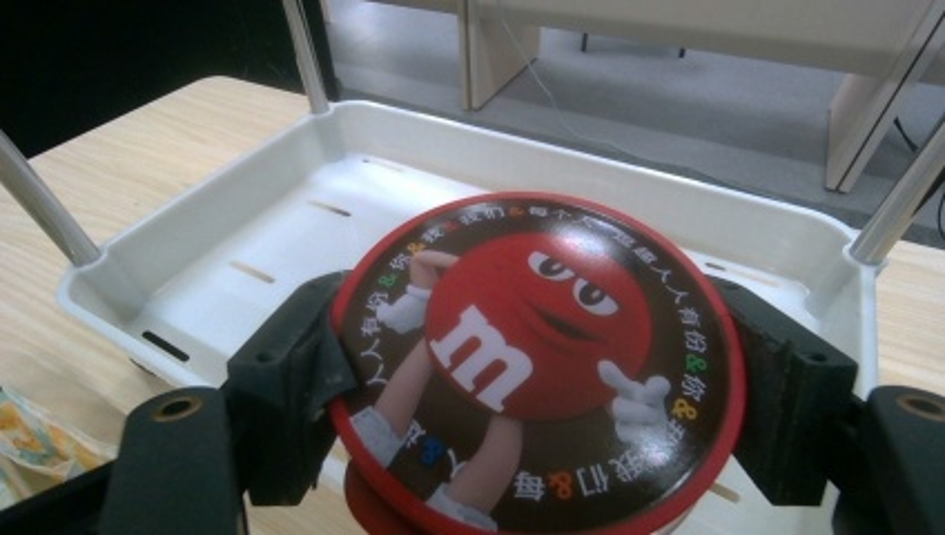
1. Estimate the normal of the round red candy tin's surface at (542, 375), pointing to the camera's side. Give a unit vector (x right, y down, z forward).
(0.01, -0.62, -0.78)
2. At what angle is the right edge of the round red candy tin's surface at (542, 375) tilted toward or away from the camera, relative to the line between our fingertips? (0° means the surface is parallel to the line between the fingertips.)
0°.
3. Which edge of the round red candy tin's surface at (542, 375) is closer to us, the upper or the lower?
Lower.
